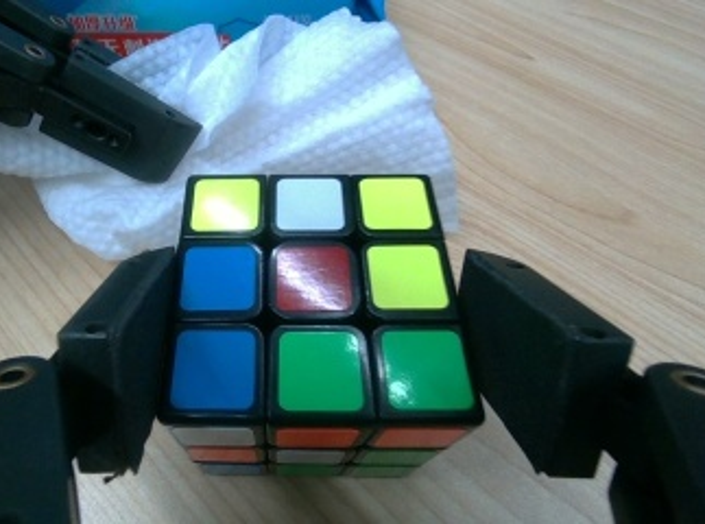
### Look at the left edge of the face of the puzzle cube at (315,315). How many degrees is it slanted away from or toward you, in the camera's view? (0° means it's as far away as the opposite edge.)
Toward me by 4 degrees

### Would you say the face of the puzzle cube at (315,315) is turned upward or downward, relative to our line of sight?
Upward

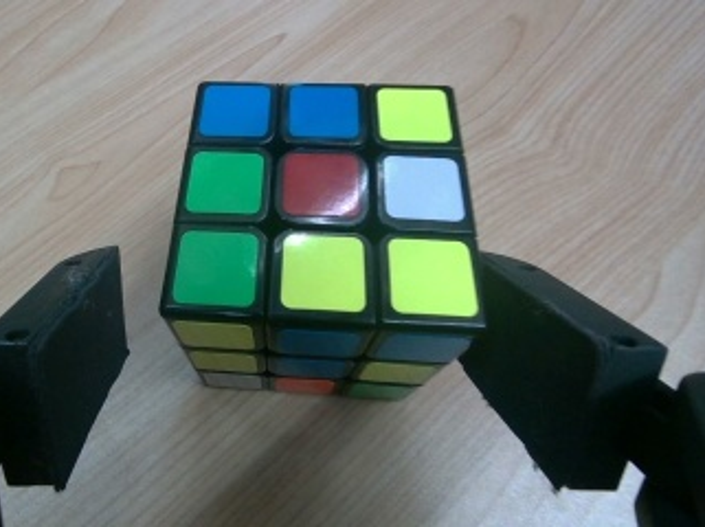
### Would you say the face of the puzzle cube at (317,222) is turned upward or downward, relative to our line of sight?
Upward

